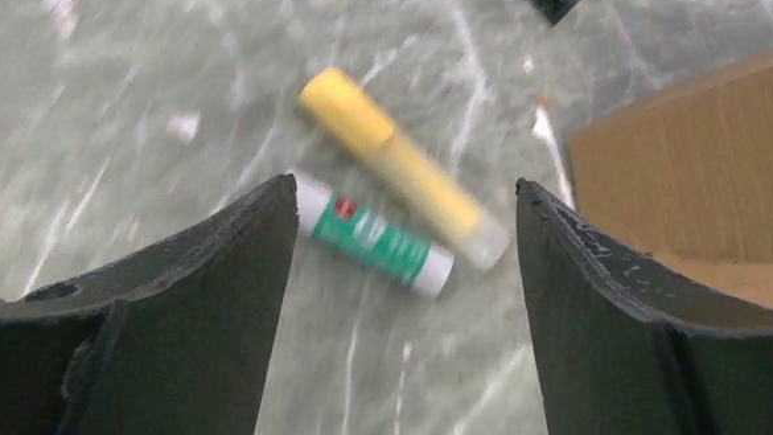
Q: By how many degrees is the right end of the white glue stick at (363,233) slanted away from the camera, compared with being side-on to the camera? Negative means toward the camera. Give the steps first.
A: Ends: right (445,283); left (281,183)
Axis, left to right (right, down, forward): x=0.85, y=0.52, z=0.05
Result: 2
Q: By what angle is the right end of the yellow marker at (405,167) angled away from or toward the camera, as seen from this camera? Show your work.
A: Ends: right (499,258); left (313,77)
Axis, left to right (right, down, forward): x=0.72, y=0.69, z=0.07
Result: away by 2 deg
